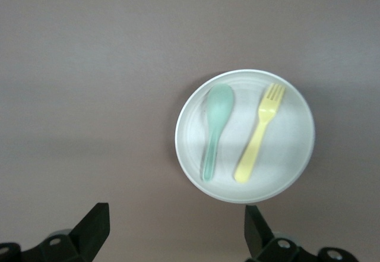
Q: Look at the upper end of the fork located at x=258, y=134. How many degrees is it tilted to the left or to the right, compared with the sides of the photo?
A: to the right by 21°
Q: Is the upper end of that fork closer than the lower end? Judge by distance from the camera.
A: yes
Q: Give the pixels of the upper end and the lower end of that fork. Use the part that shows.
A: x=277, y=84 and x=239, y=182
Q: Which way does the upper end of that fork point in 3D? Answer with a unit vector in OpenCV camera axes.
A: x=0.29, y=-0.93, z=-0.24
